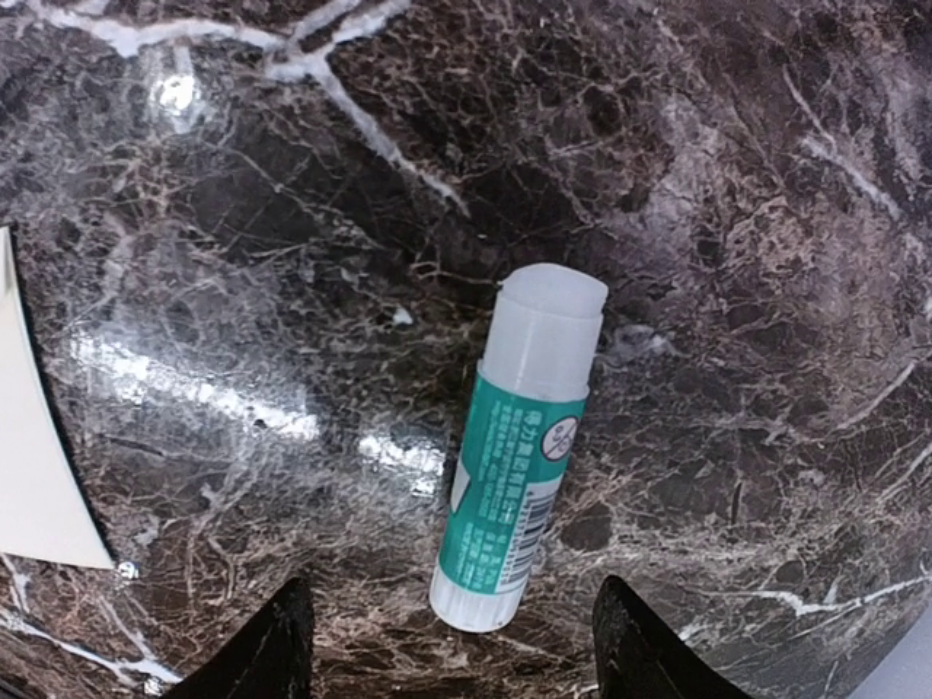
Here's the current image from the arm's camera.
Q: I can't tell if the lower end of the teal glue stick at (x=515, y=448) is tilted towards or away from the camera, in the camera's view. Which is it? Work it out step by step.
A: Ends: lower (x=463, y=630); upper (x=558, y=265)
Axis, upper to lower (right, down, forward): x=-0.19, y=0.94, z=0.28
Result: Away.
